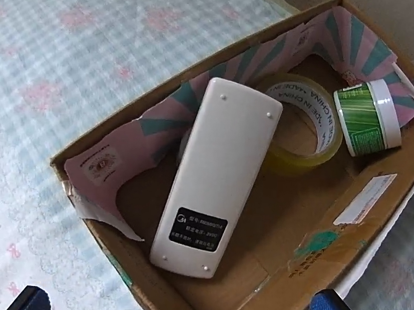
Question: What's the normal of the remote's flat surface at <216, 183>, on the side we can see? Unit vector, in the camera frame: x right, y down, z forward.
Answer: x=0.11, y=0.18, z=-0.98

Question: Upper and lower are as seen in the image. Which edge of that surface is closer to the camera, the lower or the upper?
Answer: Upper

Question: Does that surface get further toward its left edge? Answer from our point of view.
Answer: No

